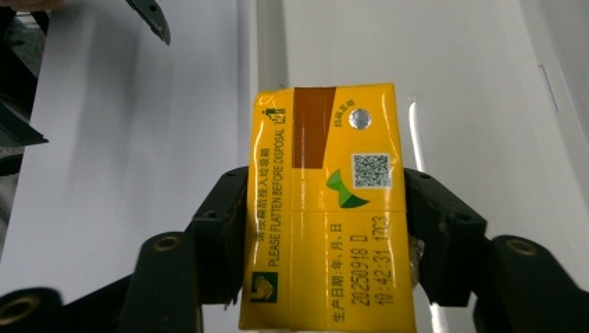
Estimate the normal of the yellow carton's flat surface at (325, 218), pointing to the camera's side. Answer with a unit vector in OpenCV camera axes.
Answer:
(-0.10, -0.30, -0.95)
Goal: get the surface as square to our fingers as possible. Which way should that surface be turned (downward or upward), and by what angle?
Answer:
Turn it 36° downward
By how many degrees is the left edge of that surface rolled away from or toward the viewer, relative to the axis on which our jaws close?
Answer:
6° away from the viewer
